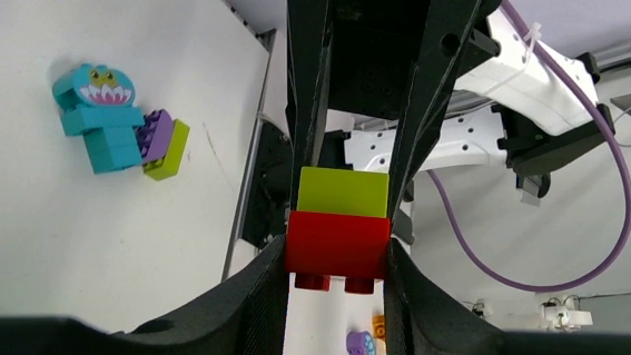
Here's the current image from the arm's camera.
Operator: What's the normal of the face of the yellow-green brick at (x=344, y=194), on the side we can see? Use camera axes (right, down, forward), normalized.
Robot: (-0.06, -0.20, -0.98)
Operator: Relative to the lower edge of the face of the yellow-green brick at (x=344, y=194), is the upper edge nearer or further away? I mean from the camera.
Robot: further away
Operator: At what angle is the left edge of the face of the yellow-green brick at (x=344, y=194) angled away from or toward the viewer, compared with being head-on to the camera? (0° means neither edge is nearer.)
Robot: 0°
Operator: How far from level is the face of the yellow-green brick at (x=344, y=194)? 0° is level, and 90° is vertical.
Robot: 61°
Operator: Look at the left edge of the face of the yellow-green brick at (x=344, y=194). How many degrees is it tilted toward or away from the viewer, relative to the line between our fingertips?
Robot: toward the viewer by 2°
